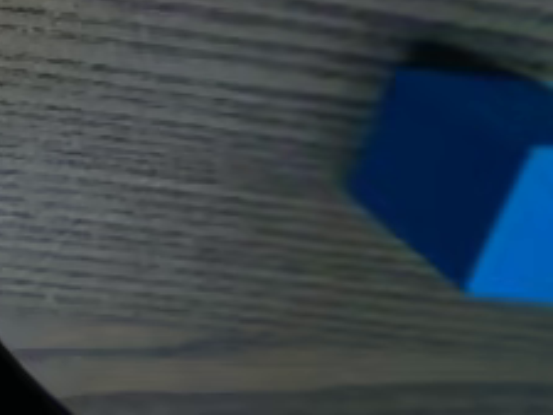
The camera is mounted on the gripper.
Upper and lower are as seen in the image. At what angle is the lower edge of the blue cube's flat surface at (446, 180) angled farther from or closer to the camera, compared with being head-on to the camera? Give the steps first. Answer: Normal (right, down, forward): [-0.82, -0.05, -0.57]
Result: closer by 4 deg
